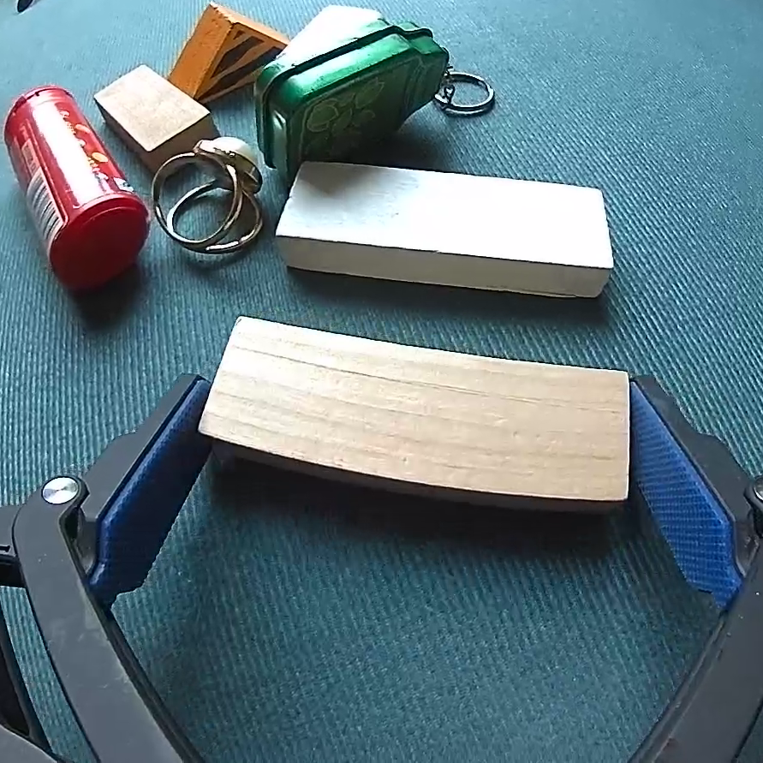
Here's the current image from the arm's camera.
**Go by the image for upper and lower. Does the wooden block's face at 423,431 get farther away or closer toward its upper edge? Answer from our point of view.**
farther away

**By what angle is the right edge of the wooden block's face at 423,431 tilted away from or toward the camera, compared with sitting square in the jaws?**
toward by 1°

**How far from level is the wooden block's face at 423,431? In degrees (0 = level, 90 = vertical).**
1°

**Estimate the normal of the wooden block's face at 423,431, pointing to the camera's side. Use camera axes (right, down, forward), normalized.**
[-0.05, -0.40, -0.92]

